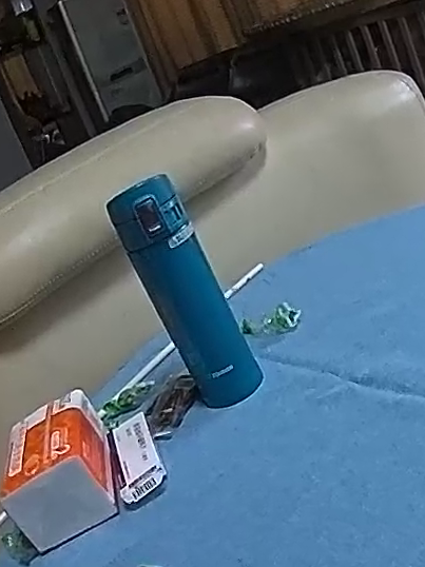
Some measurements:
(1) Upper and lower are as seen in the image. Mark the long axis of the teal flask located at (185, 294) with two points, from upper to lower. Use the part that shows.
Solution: (133, 185) and (241, 401)
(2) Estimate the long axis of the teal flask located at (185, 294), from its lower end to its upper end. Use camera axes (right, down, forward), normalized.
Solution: [-0.41, -0.85, -0.34]
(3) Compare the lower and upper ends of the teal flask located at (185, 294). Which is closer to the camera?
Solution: The upper end
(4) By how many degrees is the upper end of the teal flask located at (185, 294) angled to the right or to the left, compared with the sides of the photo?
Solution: To the left by 26°
